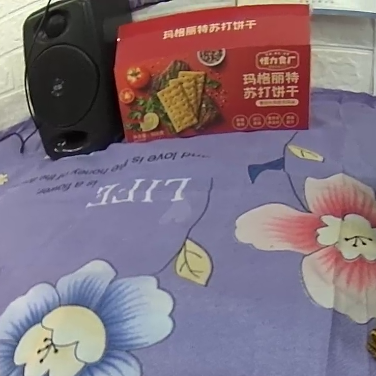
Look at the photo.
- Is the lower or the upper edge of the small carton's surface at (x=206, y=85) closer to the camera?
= Upper.
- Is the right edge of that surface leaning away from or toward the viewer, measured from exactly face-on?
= Toward.
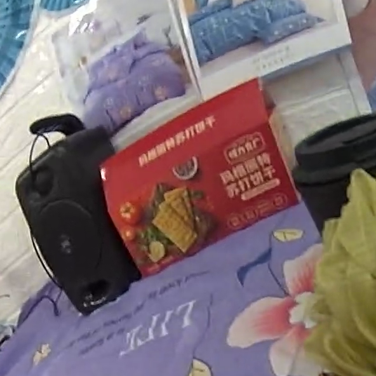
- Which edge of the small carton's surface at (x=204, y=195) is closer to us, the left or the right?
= Right.
